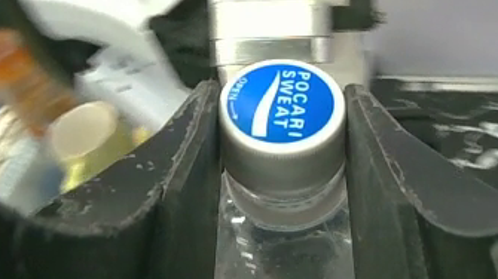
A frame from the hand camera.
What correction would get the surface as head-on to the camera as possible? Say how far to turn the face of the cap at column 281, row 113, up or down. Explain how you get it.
Normal (right, down, forward): (-0.07, -0.63, -0.78)
Result: turn it 41 degrees down
